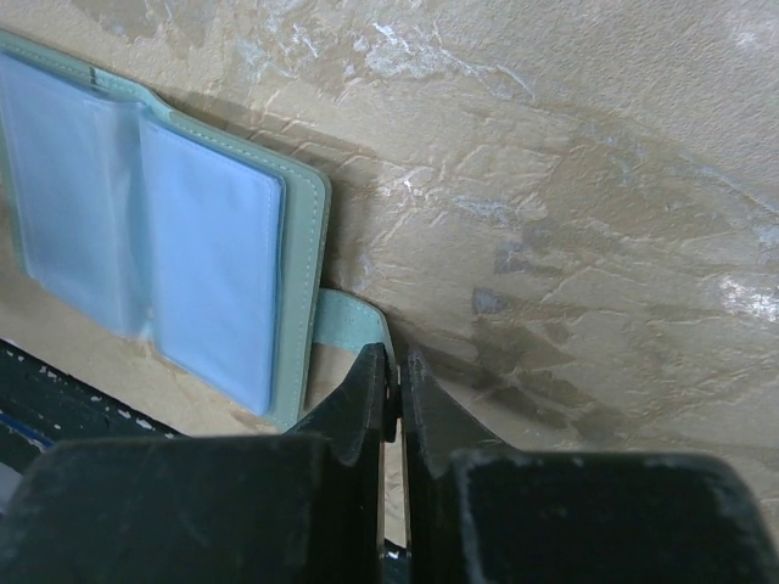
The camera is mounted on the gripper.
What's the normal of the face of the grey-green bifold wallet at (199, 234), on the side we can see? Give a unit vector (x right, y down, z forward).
[-0.45, 0.38, -0.81]
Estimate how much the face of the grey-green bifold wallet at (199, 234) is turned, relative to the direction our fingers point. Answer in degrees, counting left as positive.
27
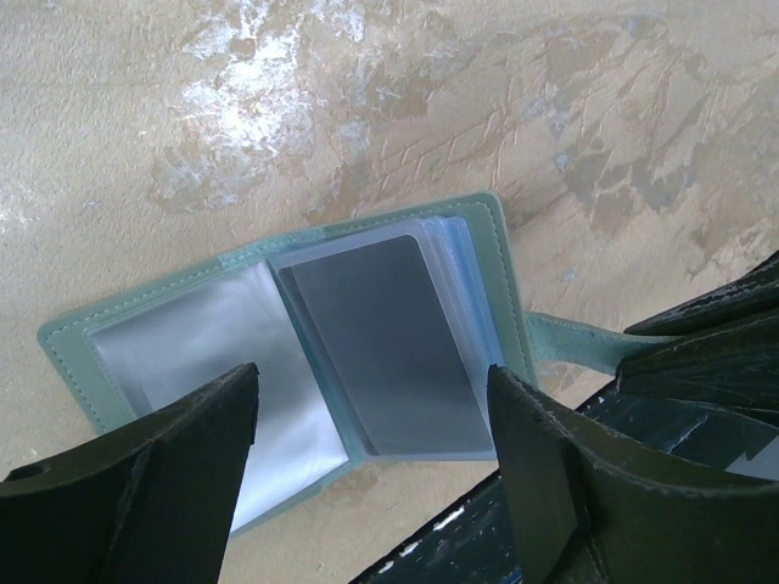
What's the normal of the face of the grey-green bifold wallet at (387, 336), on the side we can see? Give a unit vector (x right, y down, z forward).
[-0.32, 0.42, -0.85]
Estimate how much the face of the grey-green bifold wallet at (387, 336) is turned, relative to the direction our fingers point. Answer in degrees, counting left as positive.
20
